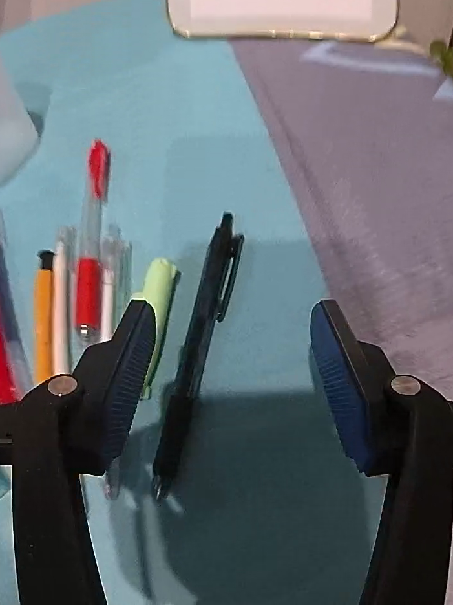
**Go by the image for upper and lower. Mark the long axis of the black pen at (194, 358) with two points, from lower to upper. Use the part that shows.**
(154, 500) and (234, 214)

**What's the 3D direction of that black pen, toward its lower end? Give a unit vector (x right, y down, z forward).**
x=-0.23, y=0.90, z=-0.36

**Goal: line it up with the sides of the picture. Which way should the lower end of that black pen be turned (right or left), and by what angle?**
Turn it 16° right

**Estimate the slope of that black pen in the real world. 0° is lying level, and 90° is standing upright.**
1°

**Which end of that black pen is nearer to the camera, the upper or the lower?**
The lower end

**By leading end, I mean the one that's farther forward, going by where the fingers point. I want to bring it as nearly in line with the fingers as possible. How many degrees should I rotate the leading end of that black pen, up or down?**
Turn it 39° down

